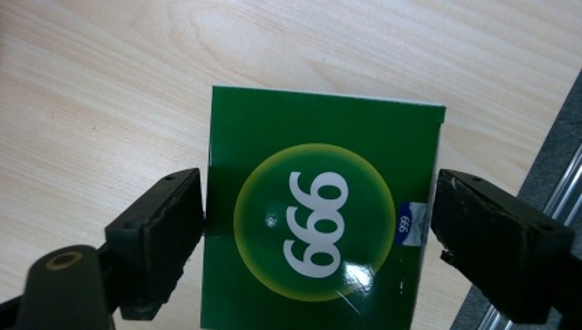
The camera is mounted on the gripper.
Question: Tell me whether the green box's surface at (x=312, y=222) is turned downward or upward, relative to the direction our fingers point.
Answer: Upward.

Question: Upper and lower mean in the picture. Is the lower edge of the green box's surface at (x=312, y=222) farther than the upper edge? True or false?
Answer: True.

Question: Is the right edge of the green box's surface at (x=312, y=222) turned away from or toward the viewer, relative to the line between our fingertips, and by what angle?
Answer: 2 degrees toward the viewer.

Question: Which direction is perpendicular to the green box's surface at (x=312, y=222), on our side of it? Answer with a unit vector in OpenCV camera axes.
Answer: x=-0.02, y=0.10, z=-0.99

